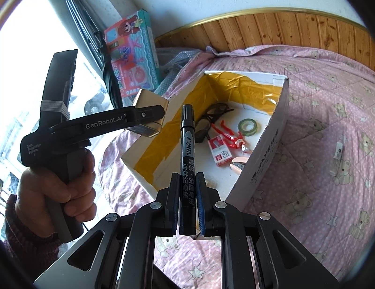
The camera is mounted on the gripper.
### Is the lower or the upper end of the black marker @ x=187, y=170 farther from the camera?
upper

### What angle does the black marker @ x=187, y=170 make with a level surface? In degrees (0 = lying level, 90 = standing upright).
6°

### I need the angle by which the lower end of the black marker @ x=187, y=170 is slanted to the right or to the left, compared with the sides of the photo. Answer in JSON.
{"direction": "none", "degrees": 0}

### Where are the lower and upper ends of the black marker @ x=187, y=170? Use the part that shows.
x=187, y=235 and x=187, y=104

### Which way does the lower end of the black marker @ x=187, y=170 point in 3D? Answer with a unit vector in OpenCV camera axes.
x=0.00, y=0.84, z=-0.55

